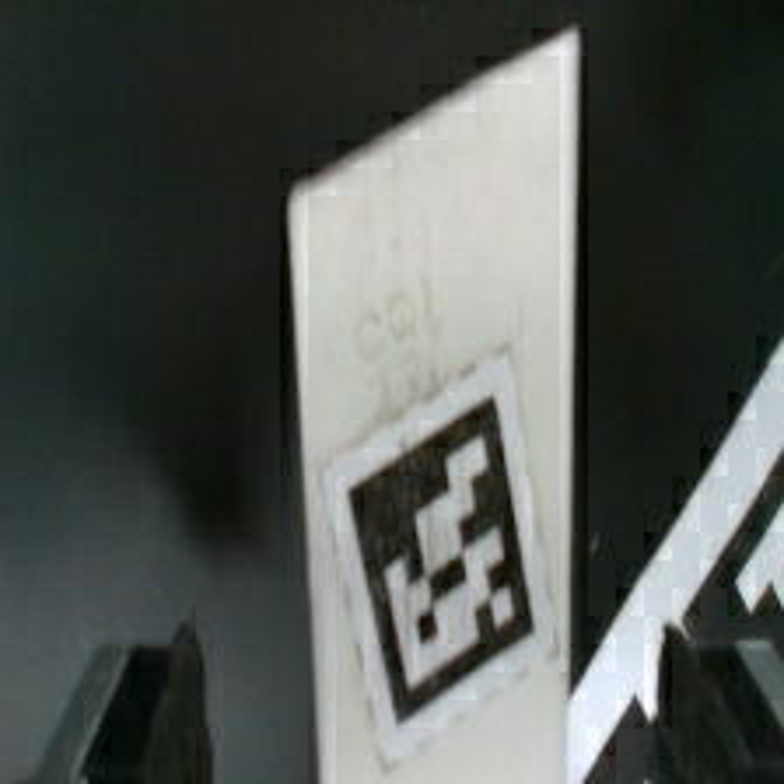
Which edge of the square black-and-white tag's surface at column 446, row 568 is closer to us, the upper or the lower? Upper.
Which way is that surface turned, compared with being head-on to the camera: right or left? Right.
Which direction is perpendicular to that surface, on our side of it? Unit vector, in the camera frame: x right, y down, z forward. [0.14, 0.25, -0.96]
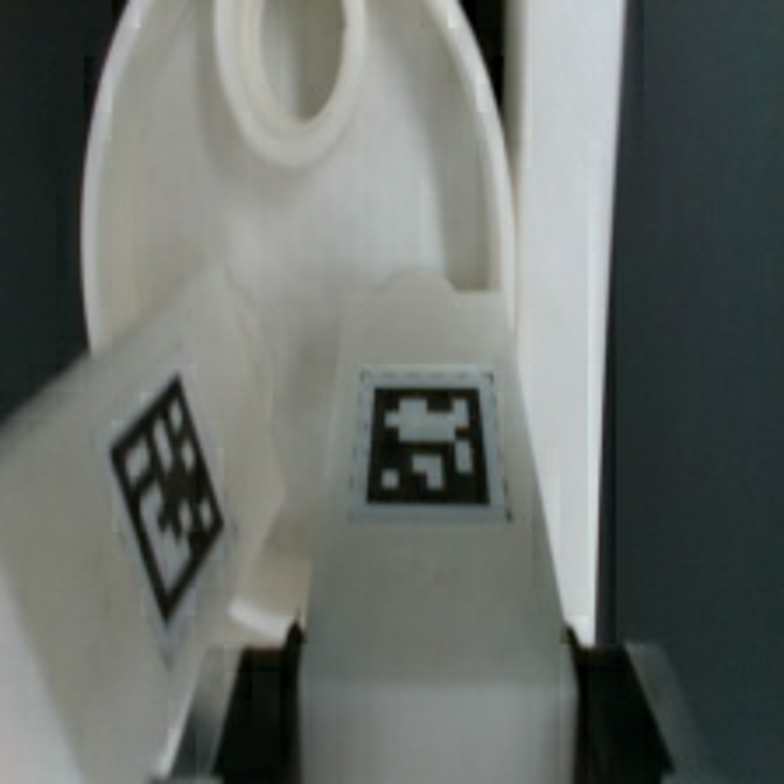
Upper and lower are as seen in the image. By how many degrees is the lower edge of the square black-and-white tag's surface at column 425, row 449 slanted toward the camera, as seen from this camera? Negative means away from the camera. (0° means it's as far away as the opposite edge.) 50
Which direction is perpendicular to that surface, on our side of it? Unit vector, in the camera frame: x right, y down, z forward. [-0.01, -0.80, -0.60]
